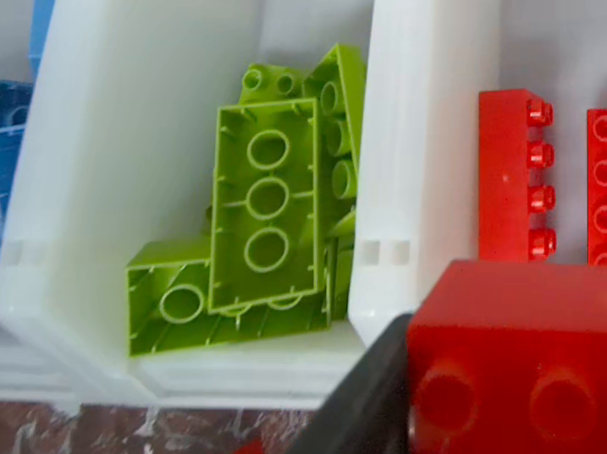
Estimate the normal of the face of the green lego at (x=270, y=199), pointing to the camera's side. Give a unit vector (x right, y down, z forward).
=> (-0.28, -0.09, -0.95)
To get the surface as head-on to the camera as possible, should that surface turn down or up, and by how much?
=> turn it 8° down
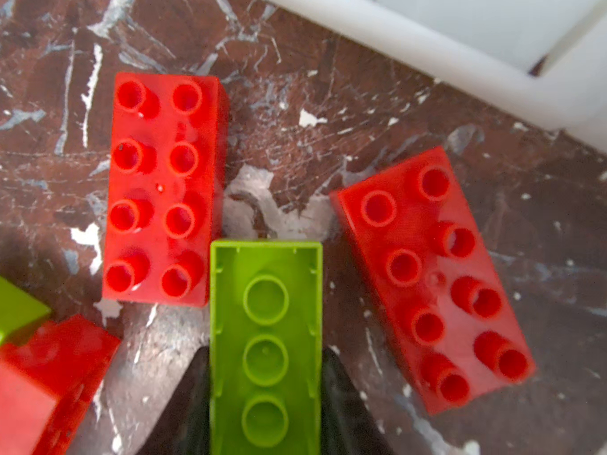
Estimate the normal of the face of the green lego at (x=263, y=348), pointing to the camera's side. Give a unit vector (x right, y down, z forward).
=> (0.09, 0.05, -0.99)
